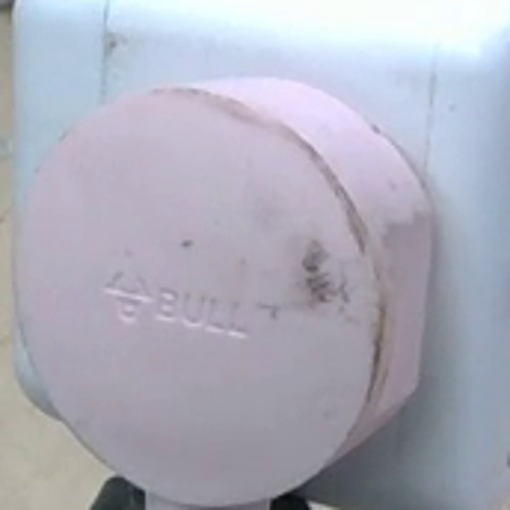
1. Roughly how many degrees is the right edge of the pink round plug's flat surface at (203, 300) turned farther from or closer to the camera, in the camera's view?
Closer to the camera by 22 degrees
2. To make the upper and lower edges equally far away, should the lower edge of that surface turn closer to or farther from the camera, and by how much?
Turn it closer to the camera by 11 degrees
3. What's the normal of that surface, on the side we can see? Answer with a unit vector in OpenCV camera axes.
[-0.33, 0.15, -0.93]
